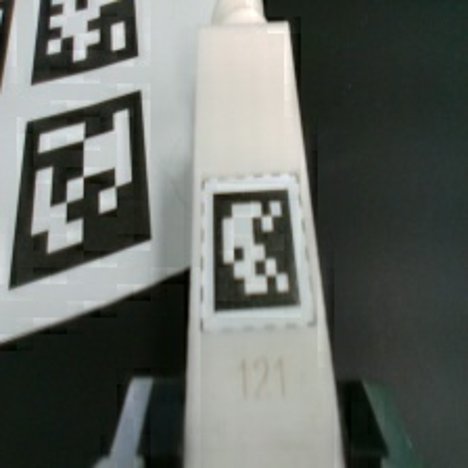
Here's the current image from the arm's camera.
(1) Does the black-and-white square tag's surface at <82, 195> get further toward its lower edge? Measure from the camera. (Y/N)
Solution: N
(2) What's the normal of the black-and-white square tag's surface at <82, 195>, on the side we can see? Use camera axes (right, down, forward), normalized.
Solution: x=-0.02, y=-0.61, z=-0.79
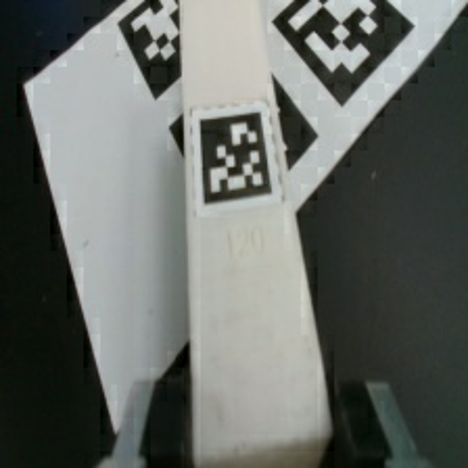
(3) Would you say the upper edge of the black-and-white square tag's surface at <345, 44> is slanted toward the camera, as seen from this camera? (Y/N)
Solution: N
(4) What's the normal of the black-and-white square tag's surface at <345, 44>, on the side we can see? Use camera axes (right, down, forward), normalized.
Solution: x=-0.13, y=-0.57, z=-0.81
